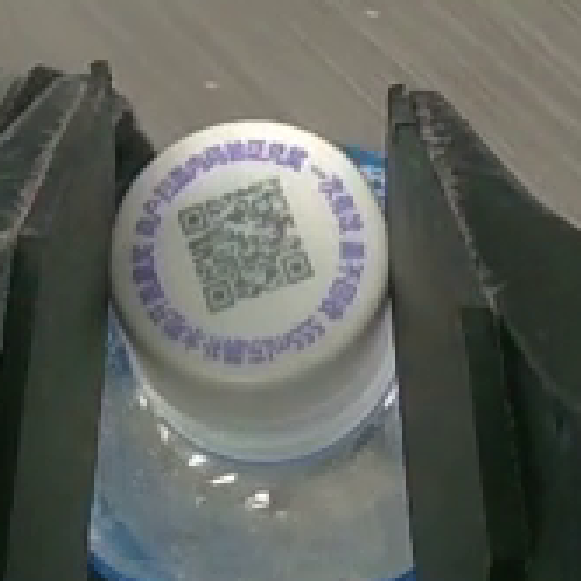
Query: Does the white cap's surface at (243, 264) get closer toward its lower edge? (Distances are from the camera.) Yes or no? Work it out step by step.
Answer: Normal (right, down, forward): (0.01, -0.39, -0.92)
Result: yes
